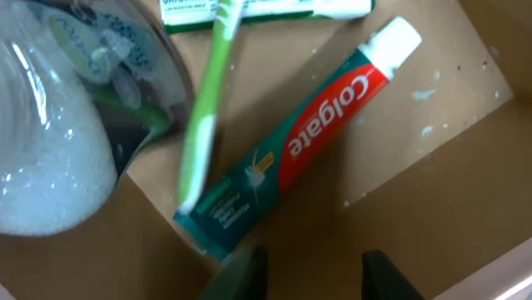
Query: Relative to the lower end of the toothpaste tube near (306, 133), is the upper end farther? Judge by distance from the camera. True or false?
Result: false
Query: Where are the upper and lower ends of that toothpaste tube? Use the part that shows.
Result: (412, 27) and (197, 242)
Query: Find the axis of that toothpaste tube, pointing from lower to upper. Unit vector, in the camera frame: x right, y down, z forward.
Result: x=0.67, y=-0.69, z=-0.27
